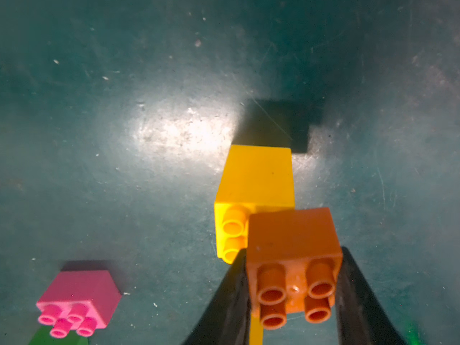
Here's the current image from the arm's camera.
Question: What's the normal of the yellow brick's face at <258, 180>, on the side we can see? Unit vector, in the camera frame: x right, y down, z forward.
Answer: x=-0.02, y=-0.76, z=-0.65

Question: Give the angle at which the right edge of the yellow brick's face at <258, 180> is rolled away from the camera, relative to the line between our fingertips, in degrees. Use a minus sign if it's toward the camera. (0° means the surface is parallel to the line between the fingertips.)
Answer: 6

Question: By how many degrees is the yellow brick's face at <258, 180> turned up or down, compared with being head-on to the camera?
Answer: 48 degrees up

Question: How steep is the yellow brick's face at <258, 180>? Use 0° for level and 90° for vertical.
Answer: 88 degrees

